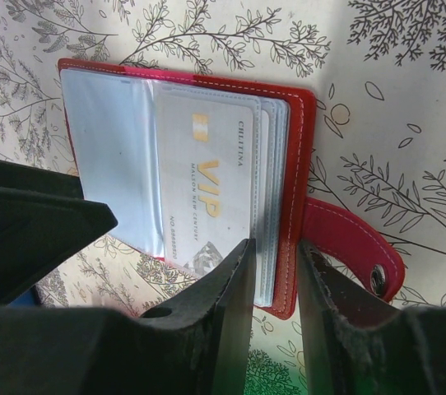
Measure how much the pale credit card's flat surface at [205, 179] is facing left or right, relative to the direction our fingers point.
left by 34 deg
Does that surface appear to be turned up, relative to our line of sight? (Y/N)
N
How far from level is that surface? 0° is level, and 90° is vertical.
1 deg
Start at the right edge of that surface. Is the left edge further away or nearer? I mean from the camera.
further away
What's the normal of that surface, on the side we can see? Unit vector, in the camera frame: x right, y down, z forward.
x=-0.63, y=0.30, z=-0.72
